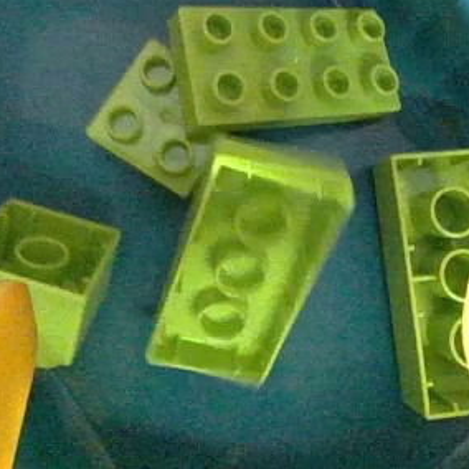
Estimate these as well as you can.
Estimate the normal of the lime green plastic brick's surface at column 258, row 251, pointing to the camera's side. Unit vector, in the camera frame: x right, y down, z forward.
(0.04, 0.27, -0.96)

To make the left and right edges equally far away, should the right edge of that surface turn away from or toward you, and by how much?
turn it 4° toward me

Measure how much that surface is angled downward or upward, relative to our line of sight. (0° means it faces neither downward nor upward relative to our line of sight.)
17° downward

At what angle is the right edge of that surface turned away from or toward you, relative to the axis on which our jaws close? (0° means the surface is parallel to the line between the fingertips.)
3° away from me

